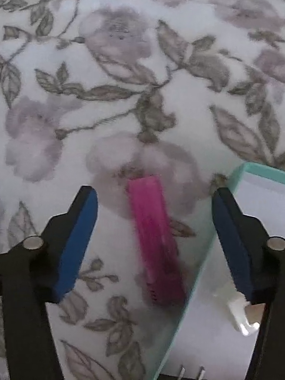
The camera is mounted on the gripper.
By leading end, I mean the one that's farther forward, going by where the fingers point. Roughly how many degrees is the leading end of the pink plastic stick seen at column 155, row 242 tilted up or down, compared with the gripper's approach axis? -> up by 50 degrees
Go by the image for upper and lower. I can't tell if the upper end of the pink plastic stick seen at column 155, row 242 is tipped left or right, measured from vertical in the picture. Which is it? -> left
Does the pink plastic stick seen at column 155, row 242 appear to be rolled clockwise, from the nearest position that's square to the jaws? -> no
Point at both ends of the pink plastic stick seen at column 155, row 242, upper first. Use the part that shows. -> column 142, row 176 and column 169, row 306
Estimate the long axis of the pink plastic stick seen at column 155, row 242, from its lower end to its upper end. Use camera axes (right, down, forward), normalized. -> x=-0.18, y=-0.97, z=0.19
